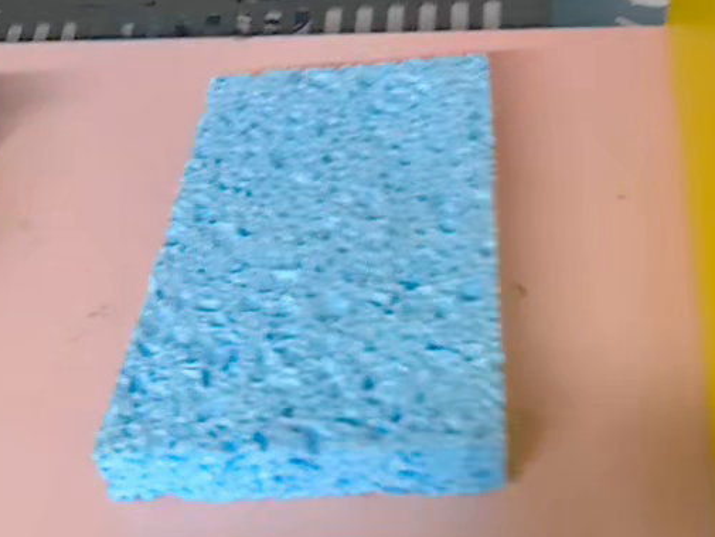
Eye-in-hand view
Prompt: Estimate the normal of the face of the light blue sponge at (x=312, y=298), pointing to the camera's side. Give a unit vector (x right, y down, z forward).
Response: x=-0.16, y=-0.73, z=-0.67

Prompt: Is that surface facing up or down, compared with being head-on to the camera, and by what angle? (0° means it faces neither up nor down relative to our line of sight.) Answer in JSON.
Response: {"direction": "up", "degrees": 46}

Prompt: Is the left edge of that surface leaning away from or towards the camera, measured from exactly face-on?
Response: Away

